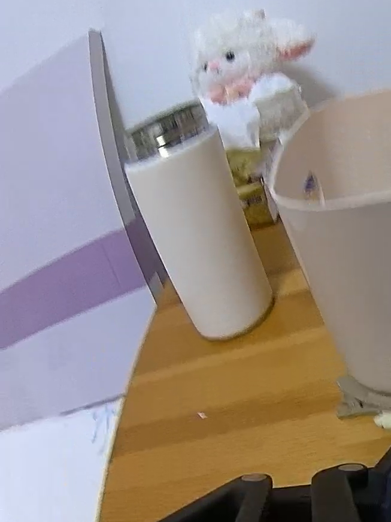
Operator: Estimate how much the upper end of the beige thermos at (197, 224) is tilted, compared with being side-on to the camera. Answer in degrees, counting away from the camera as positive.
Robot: -22
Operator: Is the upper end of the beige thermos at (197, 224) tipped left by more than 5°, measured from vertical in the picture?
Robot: yes
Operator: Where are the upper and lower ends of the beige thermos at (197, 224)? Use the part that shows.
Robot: (164, 112) and (241, 333)
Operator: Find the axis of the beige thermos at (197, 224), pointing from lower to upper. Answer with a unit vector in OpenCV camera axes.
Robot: x=-0.38, y=-0.83, z=-0.41
